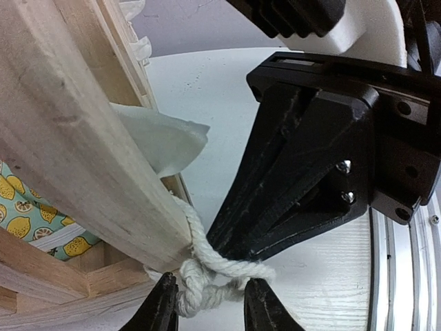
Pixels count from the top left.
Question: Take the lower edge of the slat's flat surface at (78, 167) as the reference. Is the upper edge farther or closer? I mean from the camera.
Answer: Closer.

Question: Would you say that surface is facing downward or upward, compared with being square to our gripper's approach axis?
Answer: Downward.

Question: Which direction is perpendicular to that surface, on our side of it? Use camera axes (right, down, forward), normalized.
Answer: [0.40, 0.67, -0.62]

